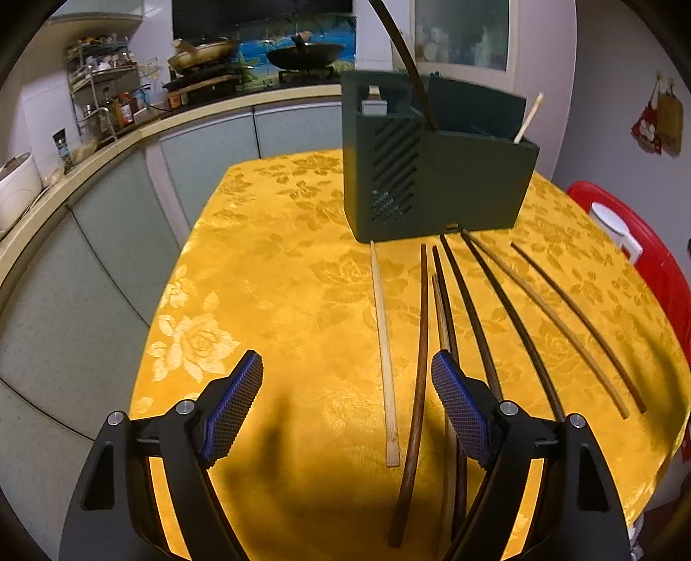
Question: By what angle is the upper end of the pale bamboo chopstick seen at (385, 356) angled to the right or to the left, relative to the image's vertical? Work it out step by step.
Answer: Ends: upper (372, 244); lower (393, 467)
Result: 6° left

